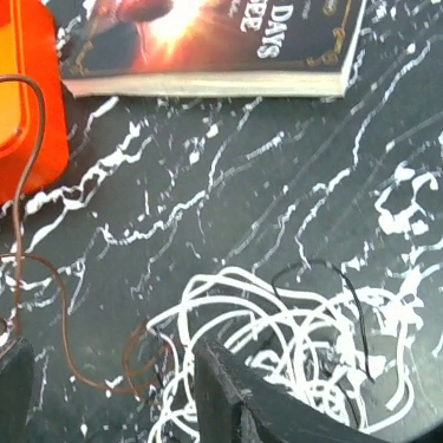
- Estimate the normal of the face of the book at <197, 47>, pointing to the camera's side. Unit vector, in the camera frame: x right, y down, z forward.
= [-0.24, -0.51, -0.82]
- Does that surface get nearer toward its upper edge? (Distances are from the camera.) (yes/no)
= No.
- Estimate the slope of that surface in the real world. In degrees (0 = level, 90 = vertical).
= 9°.
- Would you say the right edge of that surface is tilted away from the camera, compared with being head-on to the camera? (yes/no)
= No.
